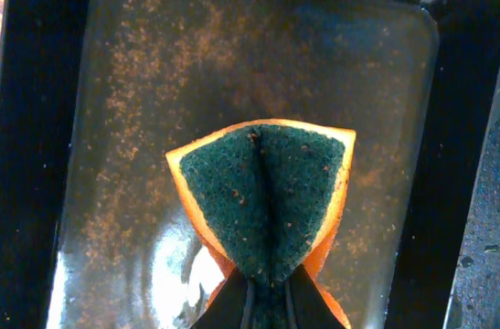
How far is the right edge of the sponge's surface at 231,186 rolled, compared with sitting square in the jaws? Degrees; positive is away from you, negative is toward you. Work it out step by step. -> Normal (right, down, forward): (-0.09, -0.31, -0.95)
Line between the fingertips: (1.00, 0.01, -0.06)
Result: -2
